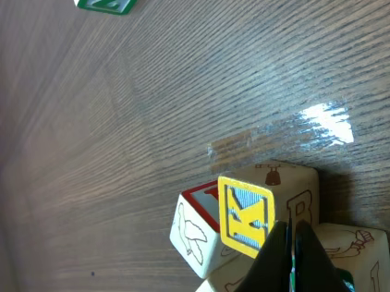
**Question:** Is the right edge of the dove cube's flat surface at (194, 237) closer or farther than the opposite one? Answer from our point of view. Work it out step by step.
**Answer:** Normal (right, down, forward): x=-0.81, y=0.17, z=-0.56
Result: closer

